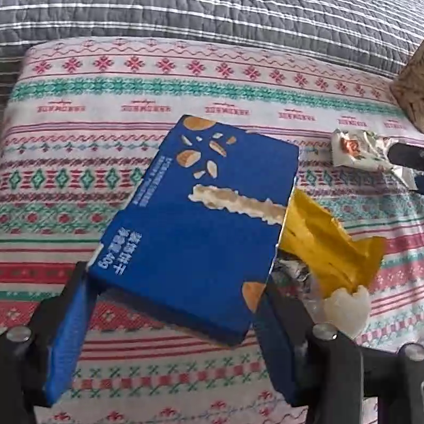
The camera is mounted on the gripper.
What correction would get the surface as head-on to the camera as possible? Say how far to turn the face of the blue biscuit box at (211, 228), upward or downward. turn it 31 degrees downward
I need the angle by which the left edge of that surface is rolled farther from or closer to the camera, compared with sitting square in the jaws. 3 degrees farther from the camera
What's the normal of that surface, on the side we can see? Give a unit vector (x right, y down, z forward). x=0.06, y=-0.56, z=-0.83
